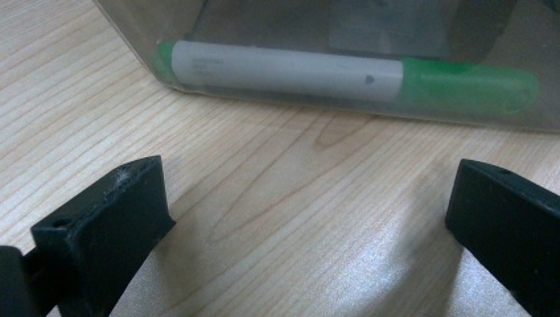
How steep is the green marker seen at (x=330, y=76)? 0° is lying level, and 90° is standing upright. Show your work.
Ends: left (x=156, y=58); right (x=536, y=98)
Axis, right to left (right, down, forward): x=-0.99, y=-0.13, z=0.08
Up: x=0.01, y=-0.41, z=-0.91
Result: 2 degrees
